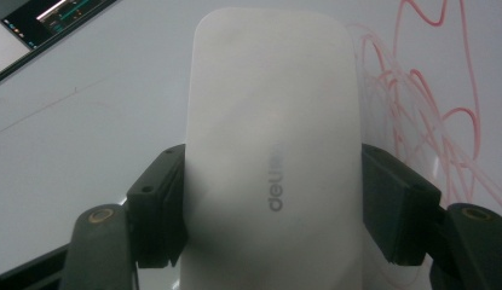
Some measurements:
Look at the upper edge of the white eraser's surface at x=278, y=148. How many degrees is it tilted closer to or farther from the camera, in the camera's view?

farther from the camera by 8°

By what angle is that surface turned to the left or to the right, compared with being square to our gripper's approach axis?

to the right by 2°

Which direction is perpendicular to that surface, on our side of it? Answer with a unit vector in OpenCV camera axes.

x=0.05, y=-0.15, z=-0.99

